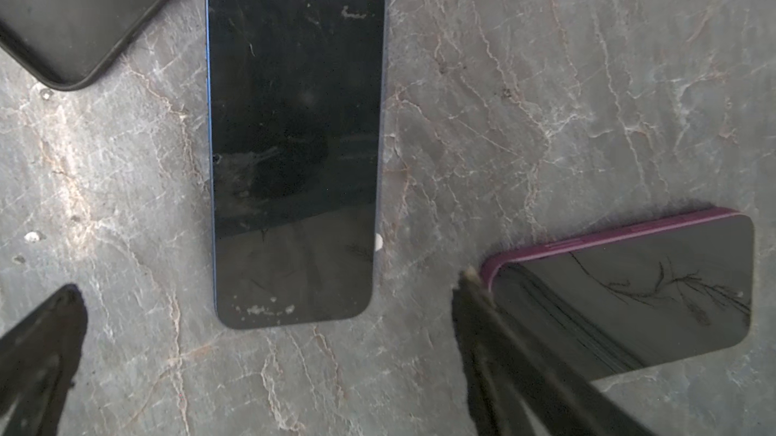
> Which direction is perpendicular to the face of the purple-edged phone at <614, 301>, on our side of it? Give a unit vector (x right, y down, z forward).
(0.41, 0.38, -0.83)
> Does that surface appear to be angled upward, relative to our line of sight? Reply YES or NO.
NO
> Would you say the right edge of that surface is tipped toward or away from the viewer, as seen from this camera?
Away.
